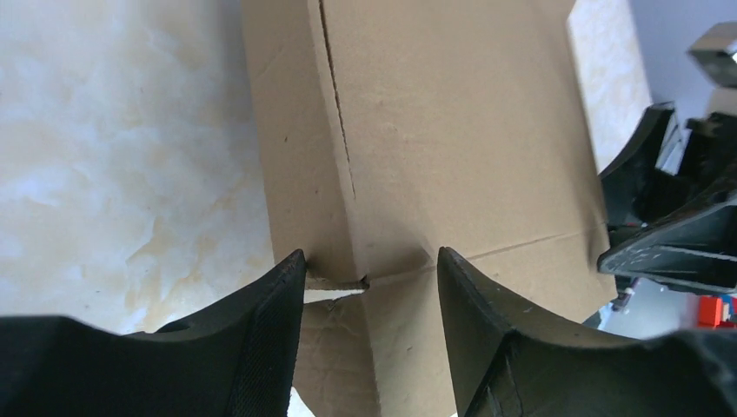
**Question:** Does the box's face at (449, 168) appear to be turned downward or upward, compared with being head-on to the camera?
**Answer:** Up.

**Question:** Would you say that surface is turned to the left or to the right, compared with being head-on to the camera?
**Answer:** Right.

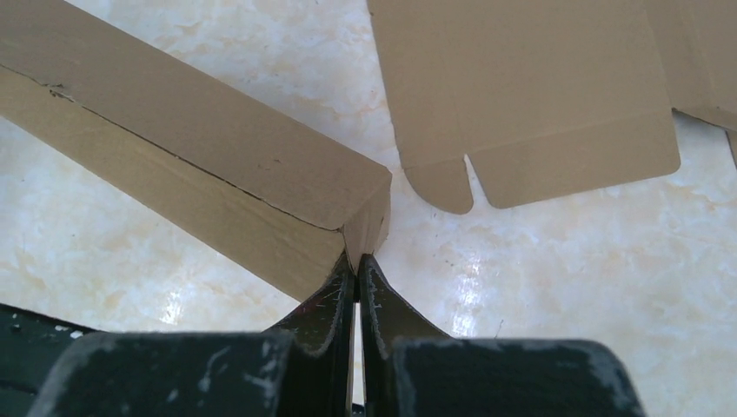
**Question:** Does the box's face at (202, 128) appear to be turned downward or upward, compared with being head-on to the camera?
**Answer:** Up.

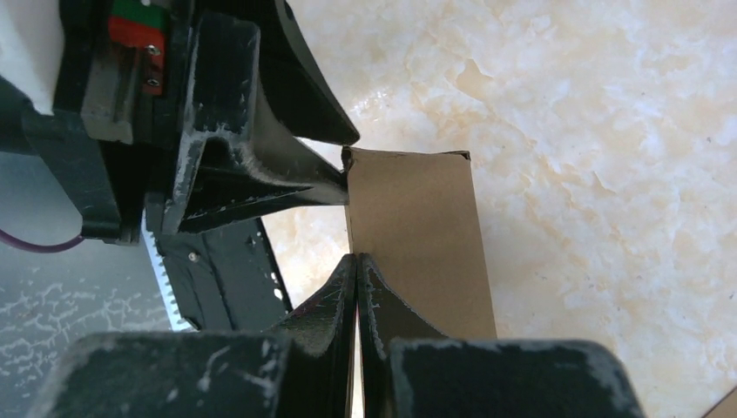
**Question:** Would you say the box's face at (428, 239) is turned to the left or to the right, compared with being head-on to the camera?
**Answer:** Right.

